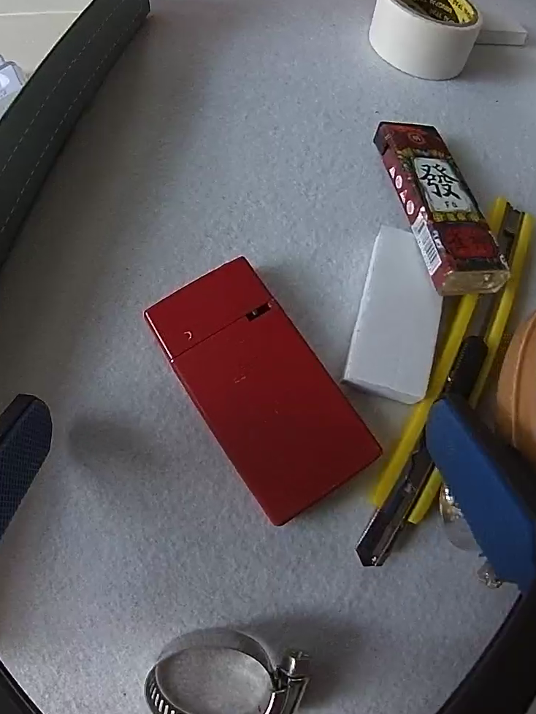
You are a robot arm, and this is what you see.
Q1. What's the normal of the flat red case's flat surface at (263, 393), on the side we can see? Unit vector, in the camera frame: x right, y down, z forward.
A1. [0.06, -0.22, -0.97]

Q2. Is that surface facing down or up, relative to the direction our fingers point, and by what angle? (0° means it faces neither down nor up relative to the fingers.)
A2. 39 degrees up

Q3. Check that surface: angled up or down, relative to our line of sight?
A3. Up

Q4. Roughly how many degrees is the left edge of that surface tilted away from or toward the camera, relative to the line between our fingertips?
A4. 1 degree away

